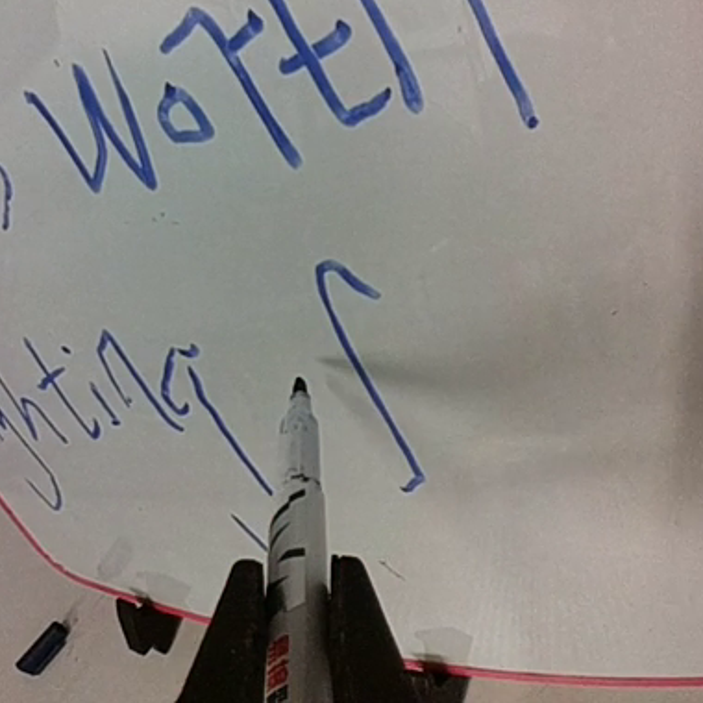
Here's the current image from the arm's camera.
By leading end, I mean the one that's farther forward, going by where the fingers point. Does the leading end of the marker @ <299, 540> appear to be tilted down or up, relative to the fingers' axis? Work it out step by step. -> Ends: upper <303, 378>; lower <294, 702>
Axis, lower to upper (right, down, forward): x=-0.06, y=-0.42, z=0.90
Fingers: x=-0.07, y=-0.57, z=0.82
Result: Down.
